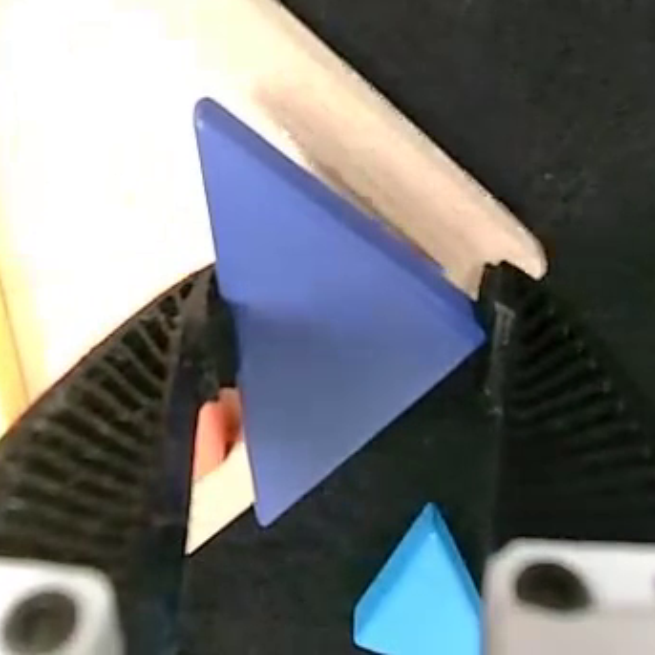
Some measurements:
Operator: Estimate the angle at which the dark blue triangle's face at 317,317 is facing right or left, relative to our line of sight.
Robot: 9 deg left
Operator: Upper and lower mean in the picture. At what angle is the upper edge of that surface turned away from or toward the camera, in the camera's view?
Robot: 36 deg toward
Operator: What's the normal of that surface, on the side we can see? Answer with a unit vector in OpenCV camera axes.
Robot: [-0.11, 0.59, -0.80]
